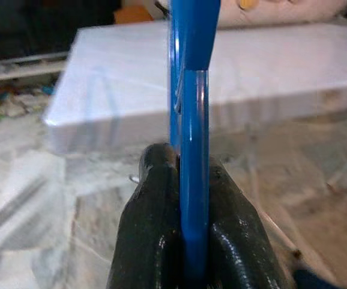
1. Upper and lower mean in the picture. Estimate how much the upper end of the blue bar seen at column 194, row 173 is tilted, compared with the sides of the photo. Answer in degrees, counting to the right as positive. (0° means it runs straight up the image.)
0
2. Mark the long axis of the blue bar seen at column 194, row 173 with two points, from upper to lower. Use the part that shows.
column 194, row 69 and column 195, row 286
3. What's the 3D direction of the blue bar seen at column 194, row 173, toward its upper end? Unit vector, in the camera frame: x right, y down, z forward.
(0.00, -1.00, 0.04)
